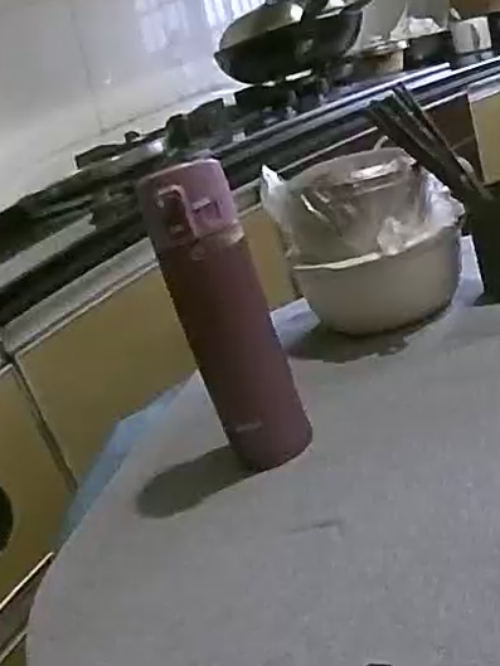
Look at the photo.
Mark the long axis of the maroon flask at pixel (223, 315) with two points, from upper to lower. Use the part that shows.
(173, 165) and (282, 463)
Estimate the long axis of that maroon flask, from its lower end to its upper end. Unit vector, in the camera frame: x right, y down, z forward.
(-0.34, -0.88, -0.33)
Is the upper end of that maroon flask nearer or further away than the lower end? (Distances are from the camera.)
nearer
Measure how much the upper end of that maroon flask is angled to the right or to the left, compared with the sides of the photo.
left by 20°
